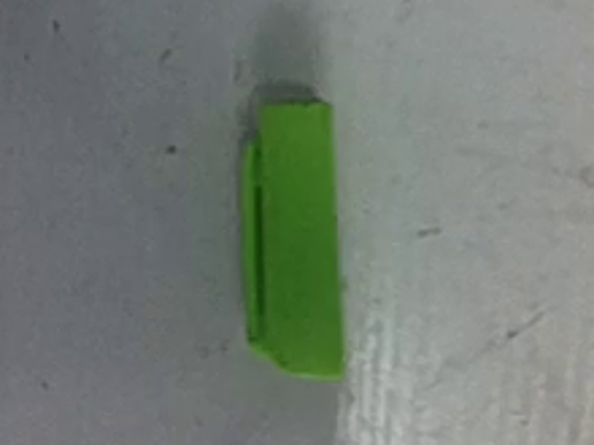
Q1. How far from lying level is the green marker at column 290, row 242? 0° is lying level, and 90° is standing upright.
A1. 2 degrees

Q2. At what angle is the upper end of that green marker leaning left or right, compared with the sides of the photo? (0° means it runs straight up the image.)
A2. 3 degrees left

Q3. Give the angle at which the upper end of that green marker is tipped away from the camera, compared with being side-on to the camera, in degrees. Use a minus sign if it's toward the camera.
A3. -6

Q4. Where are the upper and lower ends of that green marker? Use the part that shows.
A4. column 282, row 102 and column 298, row 381

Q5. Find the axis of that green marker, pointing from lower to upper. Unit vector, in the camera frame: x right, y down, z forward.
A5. x=-0.06, y=-1.00, z=-0.08

